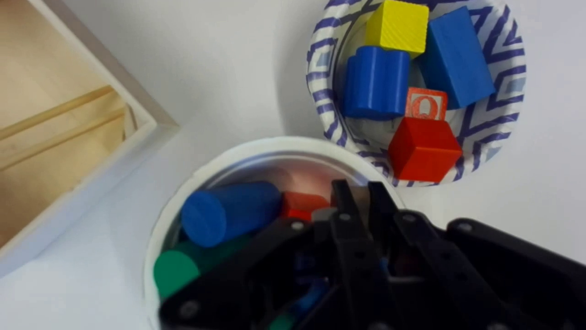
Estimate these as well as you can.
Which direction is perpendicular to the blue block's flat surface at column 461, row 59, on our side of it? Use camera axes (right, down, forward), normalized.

[0.15, 0.06, -0.99]

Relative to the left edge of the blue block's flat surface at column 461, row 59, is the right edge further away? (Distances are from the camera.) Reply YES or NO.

YES

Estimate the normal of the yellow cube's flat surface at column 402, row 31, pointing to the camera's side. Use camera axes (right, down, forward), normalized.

[0.13, 0.05, -0.99]

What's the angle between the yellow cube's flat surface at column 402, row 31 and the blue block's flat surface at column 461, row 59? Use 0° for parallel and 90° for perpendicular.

1°.

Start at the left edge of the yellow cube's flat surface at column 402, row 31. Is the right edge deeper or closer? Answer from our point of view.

Deeper.

